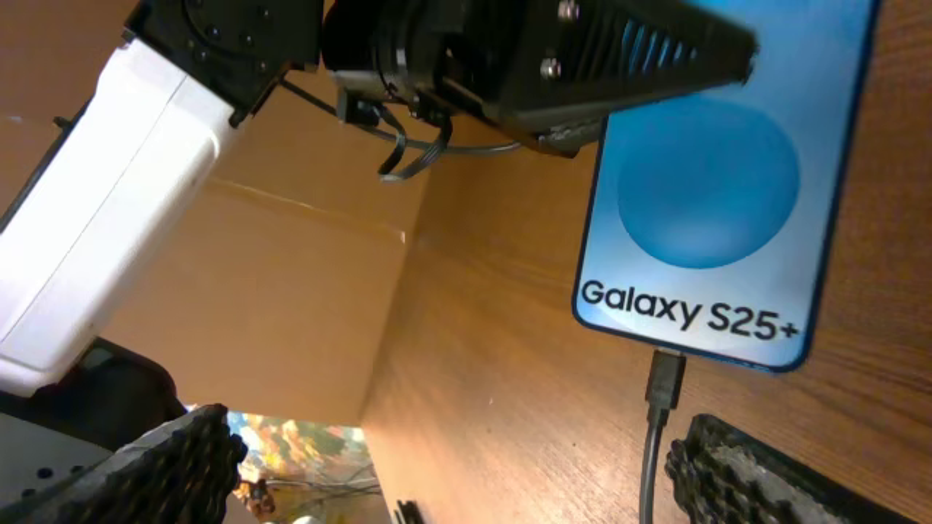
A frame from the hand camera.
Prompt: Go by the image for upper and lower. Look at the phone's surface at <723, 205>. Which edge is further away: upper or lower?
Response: upper

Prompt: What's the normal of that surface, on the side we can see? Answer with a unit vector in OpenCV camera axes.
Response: [-0.58, -0.07, -0.81]

